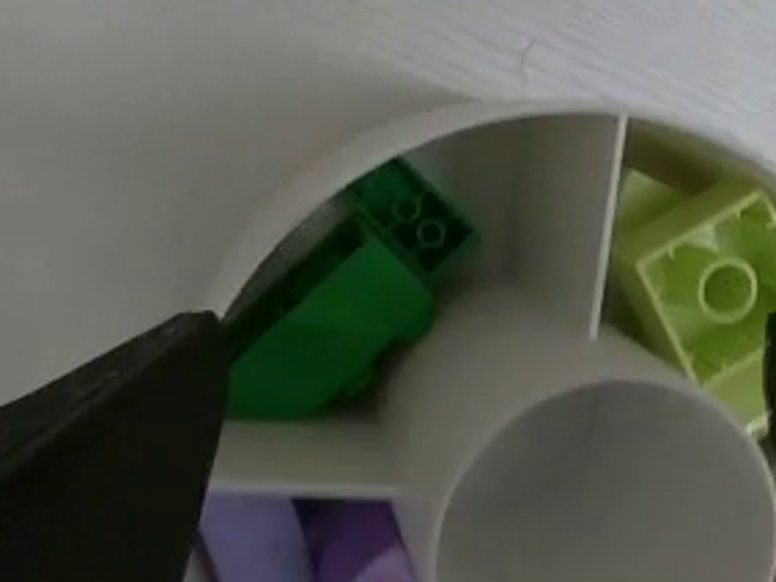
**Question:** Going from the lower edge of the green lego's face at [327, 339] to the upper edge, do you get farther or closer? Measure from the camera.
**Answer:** Closer

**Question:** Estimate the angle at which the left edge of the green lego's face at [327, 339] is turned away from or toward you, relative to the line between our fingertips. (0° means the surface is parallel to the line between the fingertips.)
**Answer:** 20° toward me

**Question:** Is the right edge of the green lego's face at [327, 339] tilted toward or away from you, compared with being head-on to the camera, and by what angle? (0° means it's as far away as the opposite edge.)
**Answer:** 10° away from me

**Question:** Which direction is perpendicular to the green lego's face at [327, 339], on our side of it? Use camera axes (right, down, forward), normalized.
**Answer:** (0.22, 0.16, -0.96)

